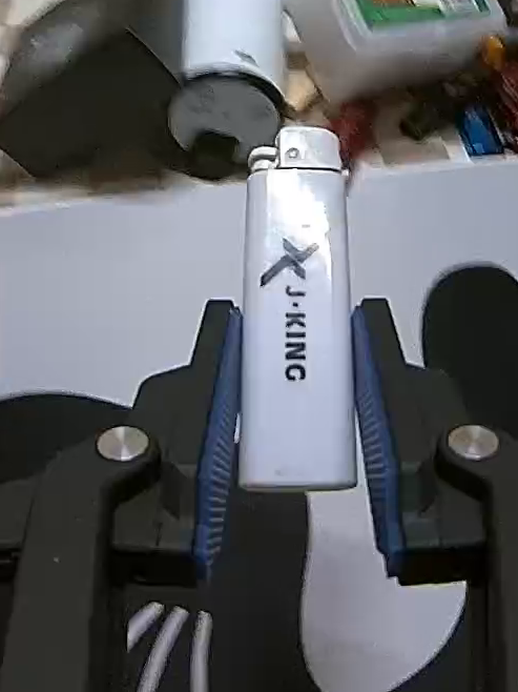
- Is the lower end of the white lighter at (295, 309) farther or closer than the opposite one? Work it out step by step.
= Ends: lower (295, 490); upper (295, 126)
Axis, upper to lower (right, down, forward): [-0.03, 0.94, -0.33]
Result: closer
